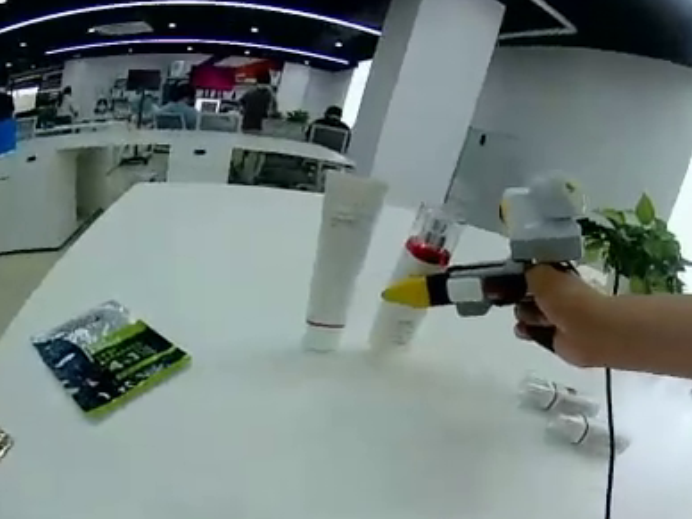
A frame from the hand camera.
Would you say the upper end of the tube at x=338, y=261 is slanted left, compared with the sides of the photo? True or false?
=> False
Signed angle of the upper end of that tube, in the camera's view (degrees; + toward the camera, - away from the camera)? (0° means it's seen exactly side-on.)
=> 19
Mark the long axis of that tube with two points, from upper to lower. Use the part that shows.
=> x=358, y=174 and x=318, y=349
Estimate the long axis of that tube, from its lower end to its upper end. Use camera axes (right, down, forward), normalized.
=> (0.22, -0.93, -0.31)
